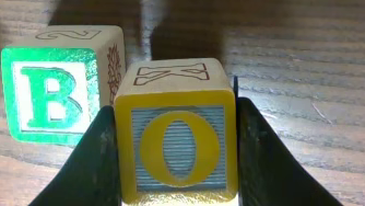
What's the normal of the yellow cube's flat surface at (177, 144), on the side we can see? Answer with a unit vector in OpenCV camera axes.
x=0.05, y=0.31, z=-0.95
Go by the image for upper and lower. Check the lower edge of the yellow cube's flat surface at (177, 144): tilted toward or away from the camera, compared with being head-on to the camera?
away
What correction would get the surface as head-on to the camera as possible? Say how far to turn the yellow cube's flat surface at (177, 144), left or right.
turn it 2 deg left
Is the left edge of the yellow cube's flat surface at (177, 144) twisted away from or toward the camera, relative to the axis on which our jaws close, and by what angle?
1 deg toward
